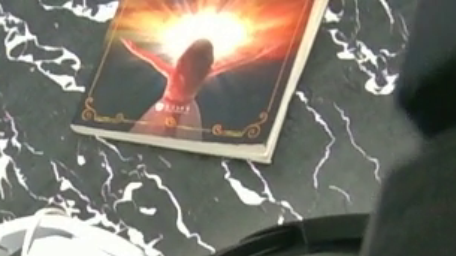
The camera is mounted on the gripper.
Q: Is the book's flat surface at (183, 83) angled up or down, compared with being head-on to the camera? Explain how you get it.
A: Normal (right, down, forward): x=-0.22, y=-0.54, z=-0.81
Result: up
